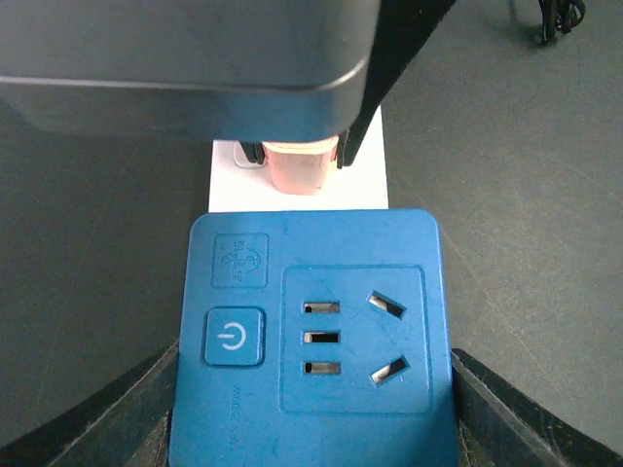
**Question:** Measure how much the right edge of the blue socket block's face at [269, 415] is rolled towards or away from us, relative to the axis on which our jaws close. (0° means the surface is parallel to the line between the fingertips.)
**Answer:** 3 degrees towards

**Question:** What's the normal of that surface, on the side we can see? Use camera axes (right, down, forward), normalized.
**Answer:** [-0.06, -0.26, -0.96]

